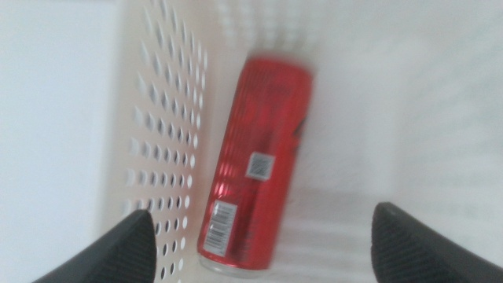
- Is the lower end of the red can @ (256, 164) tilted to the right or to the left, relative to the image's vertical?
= to the left
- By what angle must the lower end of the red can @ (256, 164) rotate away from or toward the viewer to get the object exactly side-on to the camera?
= turn it 2 degrees away from the viewer
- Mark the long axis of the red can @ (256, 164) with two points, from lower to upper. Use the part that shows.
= (230, 274) and (281, 59)
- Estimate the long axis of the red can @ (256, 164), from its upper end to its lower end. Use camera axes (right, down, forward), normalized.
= x=-0.23, y=0.97, z=-0.10
